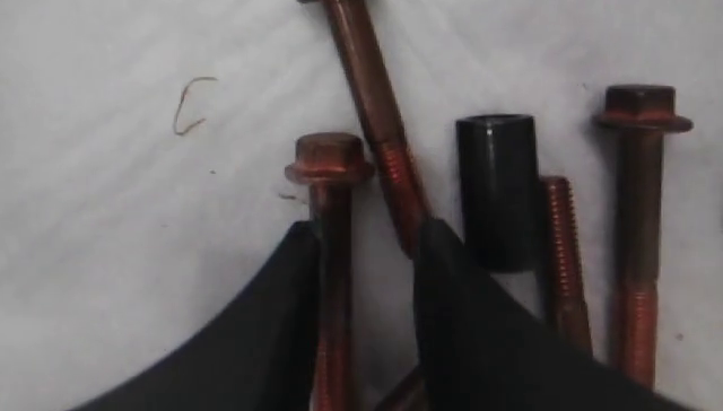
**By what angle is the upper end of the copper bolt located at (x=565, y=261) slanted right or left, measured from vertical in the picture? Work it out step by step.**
Ends: upper (x=556, y=175); lower (x=575, y=353)
Result: left by 6°

